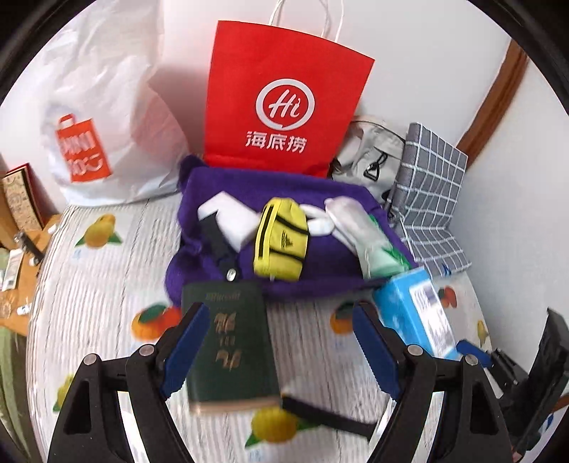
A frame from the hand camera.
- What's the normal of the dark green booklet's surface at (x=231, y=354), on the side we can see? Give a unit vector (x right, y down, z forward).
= x=0.26, y=-0.61, z=-0.75
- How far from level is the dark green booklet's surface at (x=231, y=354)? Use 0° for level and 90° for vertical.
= 0 deg
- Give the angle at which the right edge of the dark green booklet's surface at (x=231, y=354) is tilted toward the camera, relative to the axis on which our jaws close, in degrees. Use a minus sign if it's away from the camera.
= -13
